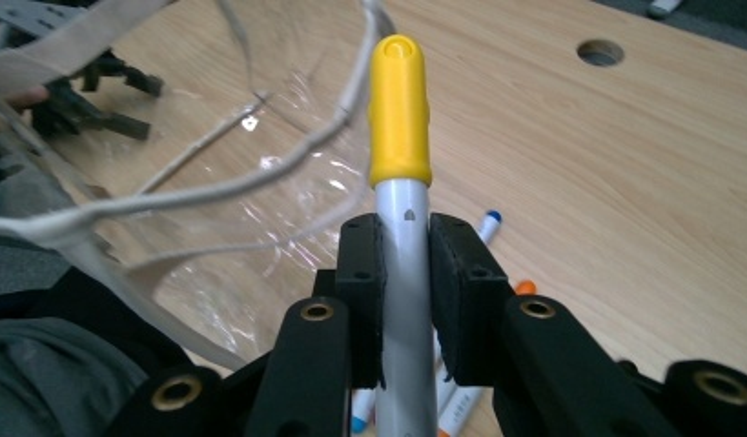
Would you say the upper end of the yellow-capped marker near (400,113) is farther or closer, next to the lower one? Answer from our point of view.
farther

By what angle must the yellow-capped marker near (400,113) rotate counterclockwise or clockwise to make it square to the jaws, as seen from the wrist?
turn it 1° clockwise

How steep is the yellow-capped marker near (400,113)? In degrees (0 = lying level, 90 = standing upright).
17°

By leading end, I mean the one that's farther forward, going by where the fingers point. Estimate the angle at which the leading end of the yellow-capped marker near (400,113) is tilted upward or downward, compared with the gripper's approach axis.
58° upward

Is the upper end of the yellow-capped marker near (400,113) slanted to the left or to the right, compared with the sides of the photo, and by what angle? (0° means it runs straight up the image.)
2° to the left

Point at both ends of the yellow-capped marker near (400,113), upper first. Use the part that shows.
(397,35) and (402,185)

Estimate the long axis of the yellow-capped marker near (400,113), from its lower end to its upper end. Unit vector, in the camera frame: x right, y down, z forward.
[-0.01, -0.97, 0.25]

